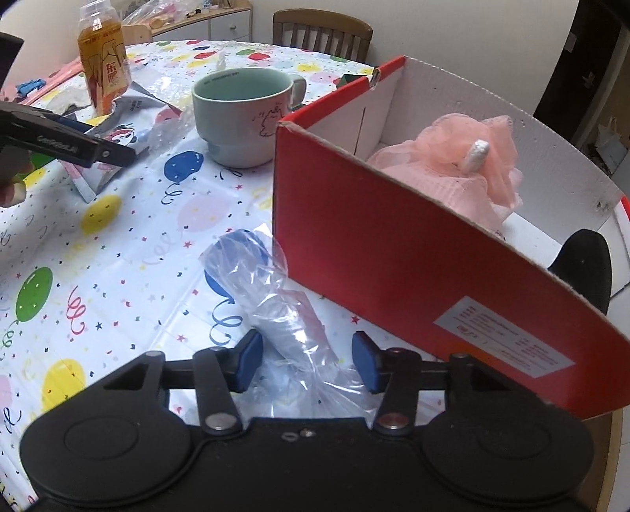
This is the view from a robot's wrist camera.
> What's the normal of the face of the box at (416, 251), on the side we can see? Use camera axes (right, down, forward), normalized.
x=-0.51, y=0.70, z=-0.49
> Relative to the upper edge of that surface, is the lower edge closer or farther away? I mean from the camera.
Farther away.
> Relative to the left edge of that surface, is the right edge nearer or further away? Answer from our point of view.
Nearer.
